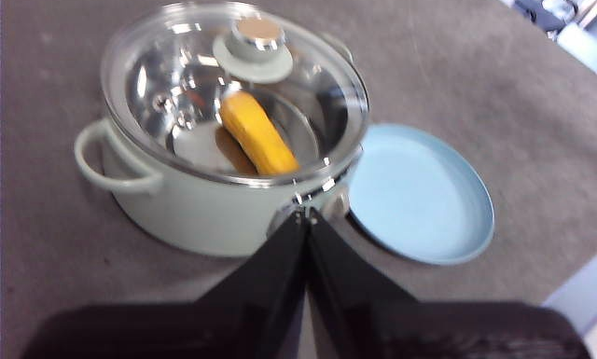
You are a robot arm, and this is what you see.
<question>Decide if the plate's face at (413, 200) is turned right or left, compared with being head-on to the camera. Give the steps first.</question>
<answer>Normal (right, down, forward): [0.22, -0.58, -0.78]
Result: Right</answer>
